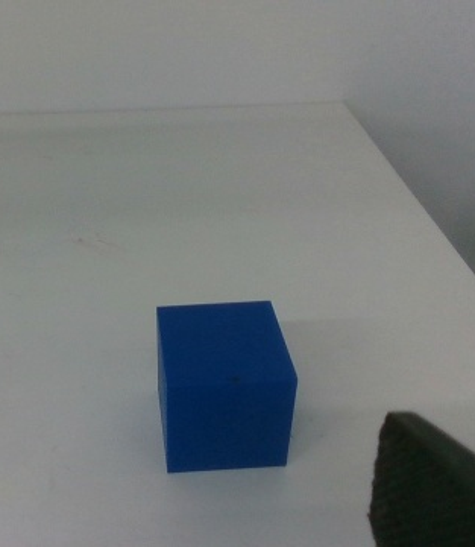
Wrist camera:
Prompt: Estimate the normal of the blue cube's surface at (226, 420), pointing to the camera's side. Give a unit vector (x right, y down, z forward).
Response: [0.15, 0.59, -0.80]

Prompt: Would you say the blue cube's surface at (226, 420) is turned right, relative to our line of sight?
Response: yes

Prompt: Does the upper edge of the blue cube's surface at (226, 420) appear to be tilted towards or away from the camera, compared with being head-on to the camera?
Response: towards the camera

